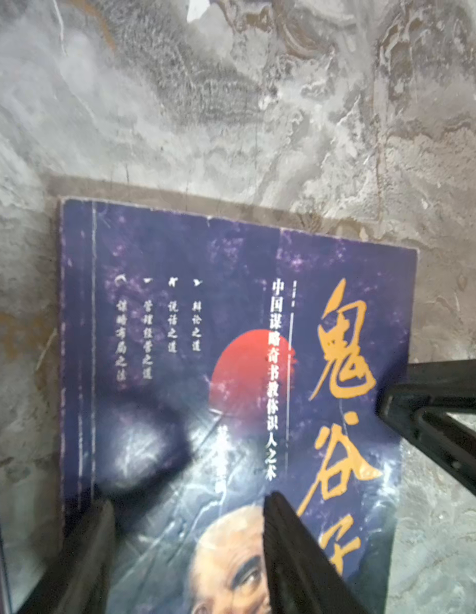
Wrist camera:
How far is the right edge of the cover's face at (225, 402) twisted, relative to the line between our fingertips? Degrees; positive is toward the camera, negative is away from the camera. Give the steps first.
Normal (right, down, forward): [0.59, 0.07, -0.80]
Line between the fingertips: [0.99, 0.00, 0.14]
Result: -28
